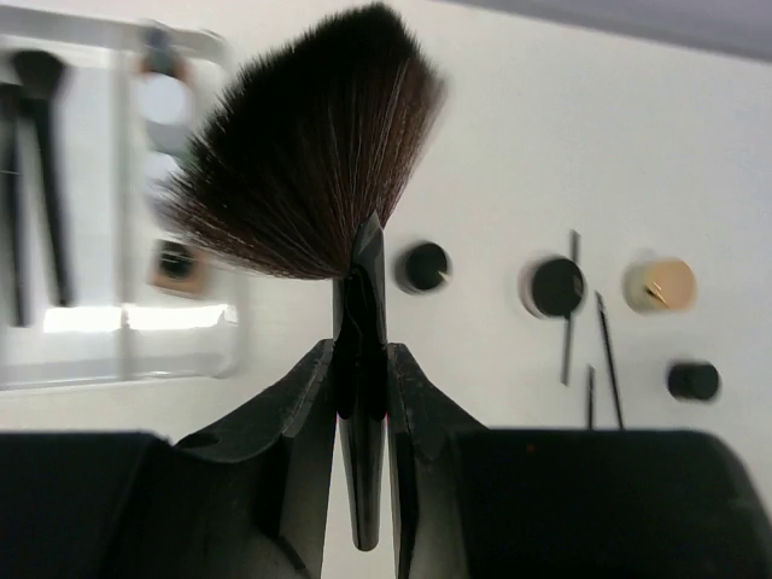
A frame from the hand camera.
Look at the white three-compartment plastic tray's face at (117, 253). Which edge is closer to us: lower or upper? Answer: Lower
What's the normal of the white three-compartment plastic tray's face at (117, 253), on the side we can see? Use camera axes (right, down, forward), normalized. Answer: [0.34, -0.10, -0.94]
